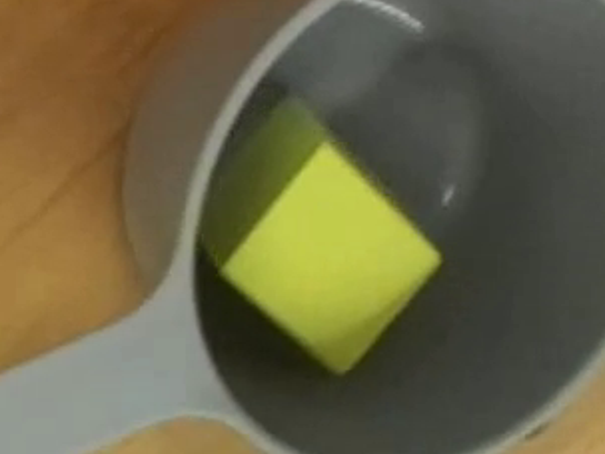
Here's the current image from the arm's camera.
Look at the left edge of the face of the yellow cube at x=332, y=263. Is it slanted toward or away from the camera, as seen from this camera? toward the camera
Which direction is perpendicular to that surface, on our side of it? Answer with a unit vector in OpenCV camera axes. x=0.35, y=0.27, z=-0.90
